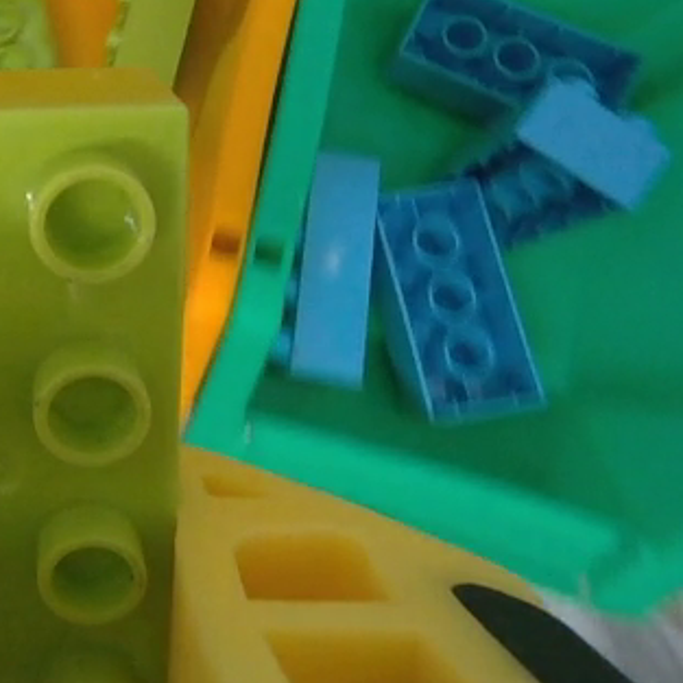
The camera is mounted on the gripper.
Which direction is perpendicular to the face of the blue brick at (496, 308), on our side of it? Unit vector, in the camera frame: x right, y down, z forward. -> (0.14, -0.04, -0.99)
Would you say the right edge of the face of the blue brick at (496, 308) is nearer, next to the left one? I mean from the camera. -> nope
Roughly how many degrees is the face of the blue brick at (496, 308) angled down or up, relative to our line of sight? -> 5° up
